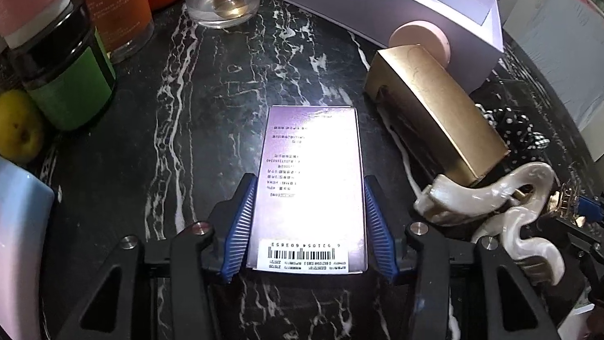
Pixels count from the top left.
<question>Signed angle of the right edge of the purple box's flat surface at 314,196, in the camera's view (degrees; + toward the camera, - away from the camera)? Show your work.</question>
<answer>Normal (right, down, forward): [-0.04, -0.48, -0.87]
Result: 0</answer>
